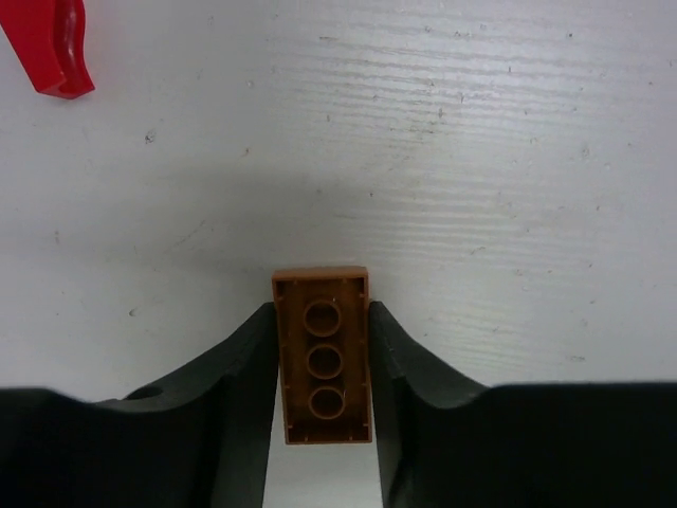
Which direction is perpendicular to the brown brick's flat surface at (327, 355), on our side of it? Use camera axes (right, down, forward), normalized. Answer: (0.01, 0.16, -0.99)
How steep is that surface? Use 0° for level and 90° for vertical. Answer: 5 degrees.
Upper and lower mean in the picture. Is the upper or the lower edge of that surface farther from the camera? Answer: The lower edge.
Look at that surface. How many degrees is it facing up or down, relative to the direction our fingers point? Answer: 41 degrees up.
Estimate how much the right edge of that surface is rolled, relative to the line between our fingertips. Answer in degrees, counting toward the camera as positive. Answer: -1
